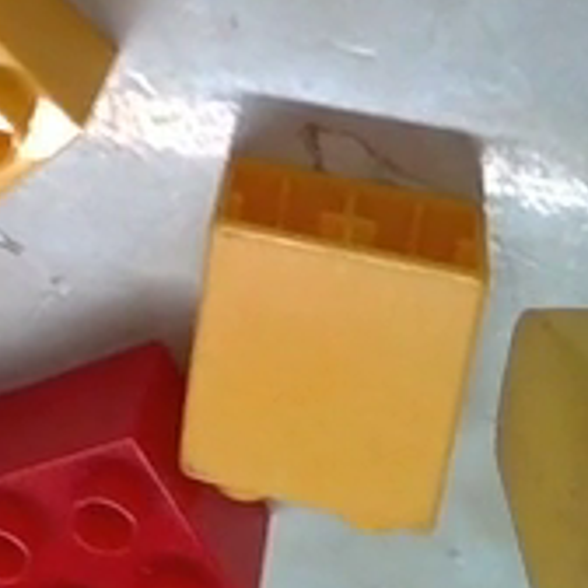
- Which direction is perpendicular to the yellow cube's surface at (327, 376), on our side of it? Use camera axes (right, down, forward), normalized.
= (-0.10, 0.58, -0.81)
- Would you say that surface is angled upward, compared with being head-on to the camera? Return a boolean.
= false
